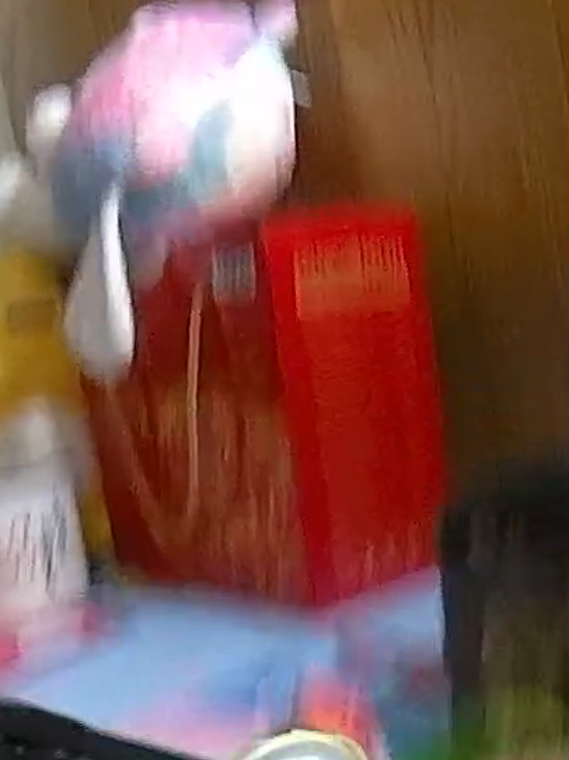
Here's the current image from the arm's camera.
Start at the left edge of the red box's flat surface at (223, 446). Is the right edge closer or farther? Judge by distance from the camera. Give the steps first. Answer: Normal (right, down, forward): (-0.77, 0.18, -0.62)
Result: closer
